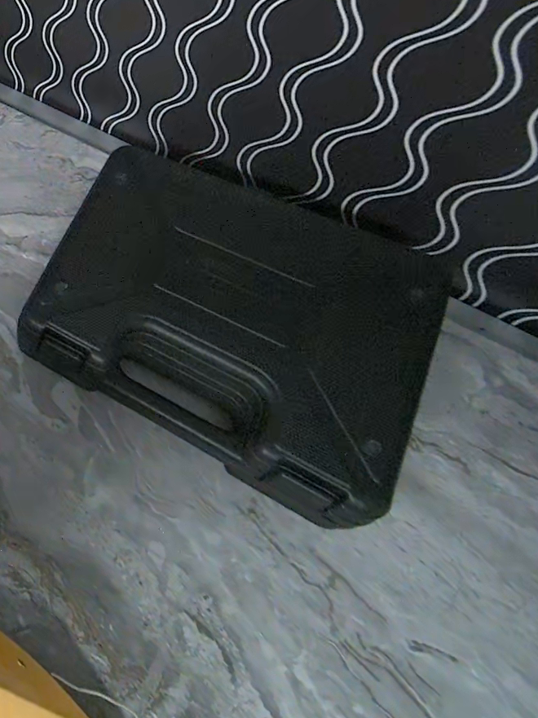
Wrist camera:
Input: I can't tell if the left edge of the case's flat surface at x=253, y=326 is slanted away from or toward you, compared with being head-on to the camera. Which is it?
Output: Toward
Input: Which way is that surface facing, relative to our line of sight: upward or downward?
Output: Up
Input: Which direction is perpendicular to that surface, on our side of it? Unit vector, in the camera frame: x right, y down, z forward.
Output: [0.36, -0.36, -0.86]
